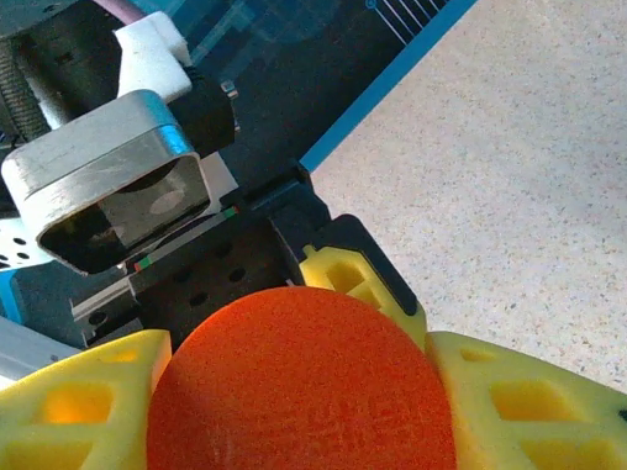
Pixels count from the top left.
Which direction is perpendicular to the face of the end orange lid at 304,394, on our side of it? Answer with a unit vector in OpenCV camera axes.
x=0.00, y=-0.53, z=-0.85
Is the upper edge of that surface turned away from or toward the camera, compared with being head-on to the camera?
Away.
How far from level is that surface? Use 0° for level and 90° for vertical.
42 deg.
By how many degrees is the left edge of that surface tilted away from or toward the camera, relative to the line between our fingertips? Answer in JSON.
{"direction": "away", "degrees": 1}
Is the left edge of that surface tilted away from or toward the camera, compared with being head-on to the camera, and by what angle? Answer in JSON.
{"direction": "away", "degrees": 1}
